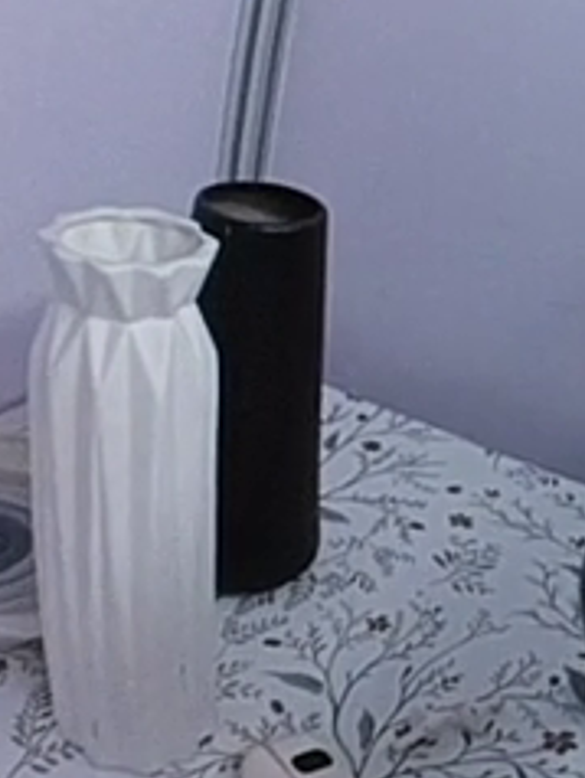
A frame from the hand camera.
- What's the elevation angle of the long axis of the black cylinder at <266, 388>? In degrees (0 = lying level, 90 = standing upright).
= 86°
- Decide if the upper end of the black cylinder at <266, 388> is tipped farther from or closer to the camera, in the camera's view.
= closer
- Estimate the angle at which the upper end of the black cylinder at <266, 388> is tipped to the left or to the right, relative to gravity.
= 3° left
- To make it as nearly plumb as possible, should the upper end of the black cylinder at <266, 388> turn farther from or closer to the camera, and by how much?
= turn it 2° closer to the camera
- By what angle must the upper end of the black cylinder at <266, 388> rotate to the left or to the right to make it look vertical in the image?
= turn it 1° left
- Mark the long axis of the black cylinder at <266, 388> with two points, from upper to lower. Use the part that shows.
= <275, 184> and <269, 593>
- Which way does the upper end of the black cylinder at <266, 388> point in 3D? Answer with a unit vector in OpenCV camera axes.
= (0.03, -0.91, -0.42)
